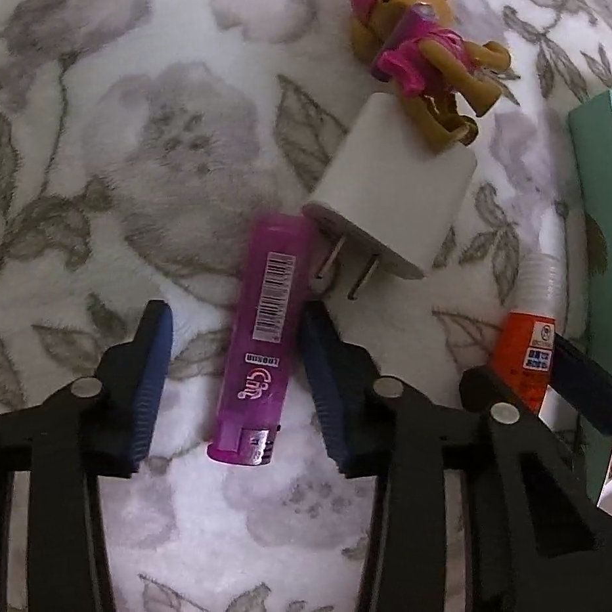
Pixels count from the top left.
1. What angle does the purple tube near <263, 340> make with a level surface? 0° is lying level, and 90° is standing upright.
0 degrees
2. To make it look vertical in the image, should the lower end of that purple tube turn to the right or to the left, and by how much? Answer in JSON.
{"turn": "right", "degrees": 12}
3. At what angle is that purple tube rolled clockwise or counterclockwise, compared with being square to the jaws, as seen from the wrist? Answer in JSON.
{"direction": "CW", "degrees": 12}
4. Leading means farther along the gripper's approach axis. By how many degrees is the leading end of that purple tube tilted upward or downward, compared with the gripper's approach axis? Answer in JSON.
{"direction": "up", "degrees": 65}
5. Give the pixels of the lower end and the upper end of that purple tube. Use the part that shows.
<234, 464> and <288, 213>
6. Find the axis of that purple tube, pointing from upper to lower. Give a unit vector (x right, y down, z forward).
(-0.19, 0.98, 0.03)
